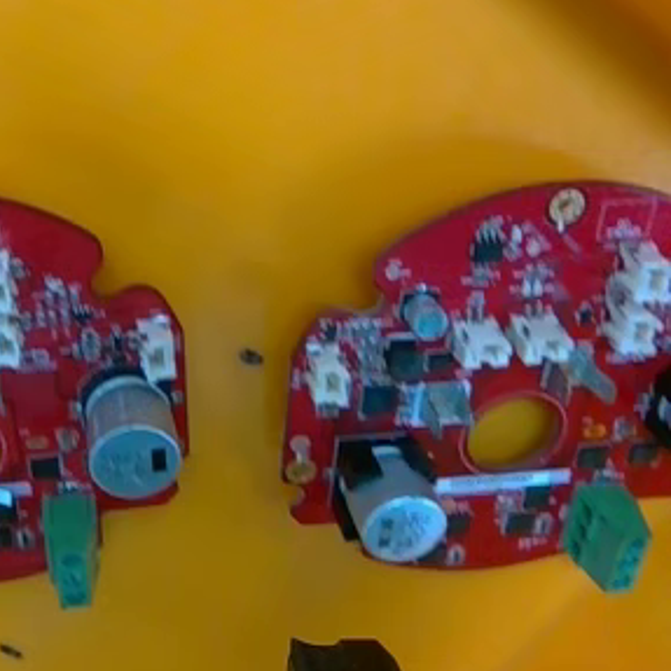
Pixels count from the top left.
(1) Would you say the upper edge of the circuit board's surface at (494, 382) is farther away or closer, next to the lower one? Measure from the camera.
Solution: Closer
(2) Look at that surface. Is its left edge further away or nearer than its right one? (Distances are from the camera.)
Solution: Nearer
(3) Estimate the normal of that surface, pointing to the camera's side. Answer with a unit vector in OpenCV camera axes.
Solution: [0.28, 0.55, -0.79]
